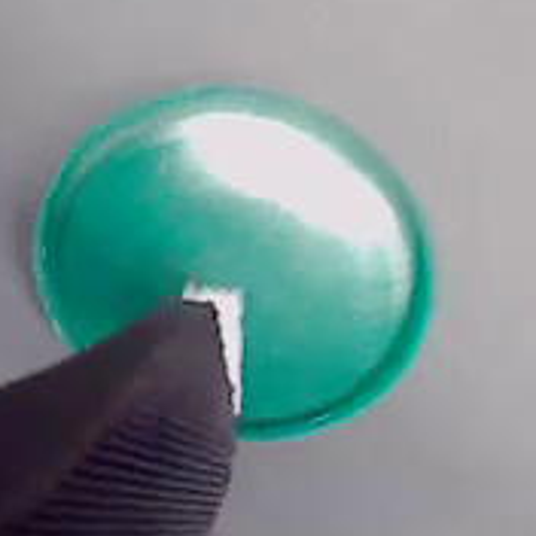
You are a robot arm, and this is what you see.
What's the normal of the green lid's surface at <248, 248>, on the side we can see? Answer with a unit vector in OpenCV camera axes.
[0.06, 0.28, -0.96]
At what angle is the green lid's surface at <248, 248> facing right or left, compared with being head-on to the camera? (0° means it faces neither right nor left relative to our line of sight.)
2° right
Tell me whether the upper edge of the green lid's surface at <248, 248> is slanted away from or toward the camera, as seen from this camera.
toward
